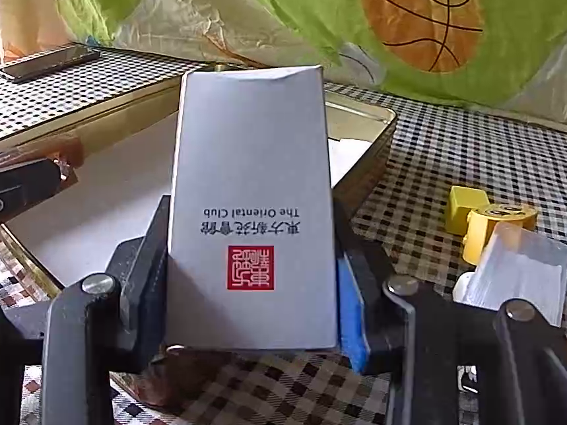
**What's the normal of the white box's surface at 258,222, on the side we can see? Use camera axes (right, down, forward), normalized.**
(-0.01, -0.22, -0.98)

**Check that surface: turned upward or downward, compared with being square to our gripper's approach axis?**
upward

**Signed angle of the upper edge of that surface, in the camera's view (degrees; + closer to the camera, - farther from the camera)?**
-11

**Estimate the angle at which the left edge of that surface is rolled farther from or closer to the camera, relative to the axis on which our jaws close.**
farther from the camera by 6 degrees

